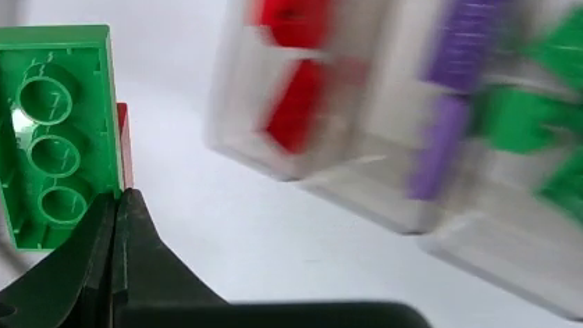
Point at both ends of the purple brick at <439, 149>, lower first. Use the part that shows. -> <418, 201> and <460, 95>
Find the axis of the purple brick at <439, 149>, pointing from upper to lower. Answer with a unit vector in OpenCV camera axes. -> x=-0.28, y=0.90, z=0.32
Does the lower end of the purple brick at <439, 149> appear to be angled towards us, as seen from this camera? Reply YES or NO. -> NO
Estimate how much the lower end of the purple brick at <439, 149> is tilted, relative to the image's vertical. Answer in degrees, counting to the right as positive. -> -22
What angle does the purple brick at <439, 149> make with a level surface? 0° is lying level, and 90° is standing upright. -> 1 deg
